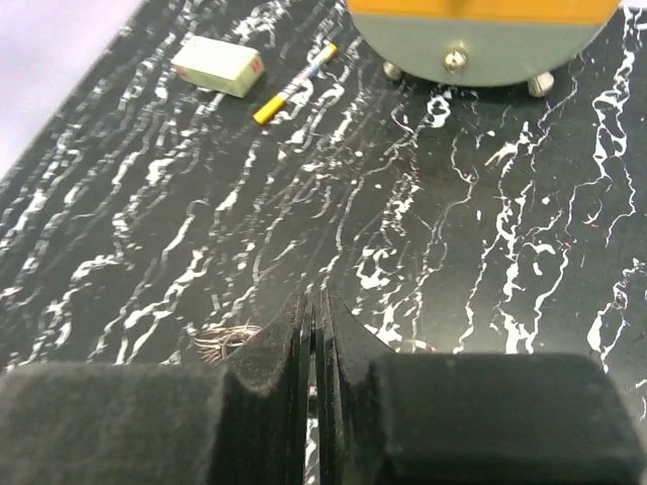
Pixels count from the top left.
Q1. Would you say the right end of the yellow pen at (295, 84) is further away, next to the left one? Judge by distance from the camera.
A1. Yes.

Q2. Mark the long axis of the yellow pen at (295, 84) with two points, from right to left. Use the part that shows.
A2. (335, 45) and (257, 122)

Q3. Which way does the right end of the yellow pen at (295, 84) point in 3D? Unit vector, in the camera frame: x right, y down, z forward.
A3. x=0.65, y=-0.73, z=0.19

